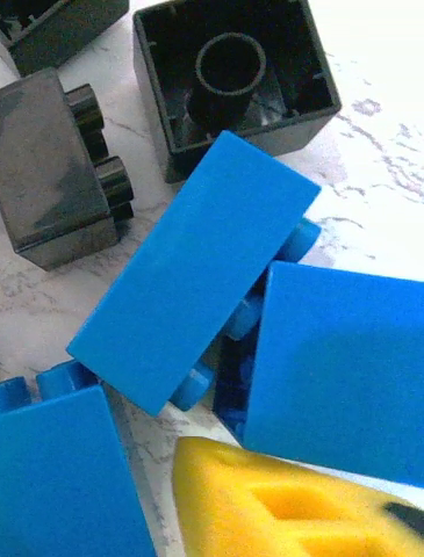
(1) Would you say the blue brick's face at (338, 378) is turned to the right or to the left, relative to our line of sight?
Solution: right
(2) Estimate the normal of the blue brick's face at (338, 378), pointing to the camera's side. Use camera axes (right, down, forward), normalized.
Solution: [0.15, -0.10, -0.98]
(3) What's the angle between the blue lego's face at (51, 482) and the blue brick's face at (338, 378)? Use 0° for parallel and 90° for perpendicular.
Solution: 1 degree
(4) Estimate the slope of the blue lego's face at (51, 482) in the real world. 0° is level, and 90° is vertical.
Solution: 2 degrees
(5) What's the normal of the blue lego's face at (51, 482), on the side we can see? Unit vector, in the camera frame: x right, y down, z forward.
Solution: [0.14, -0.13, -0.98]
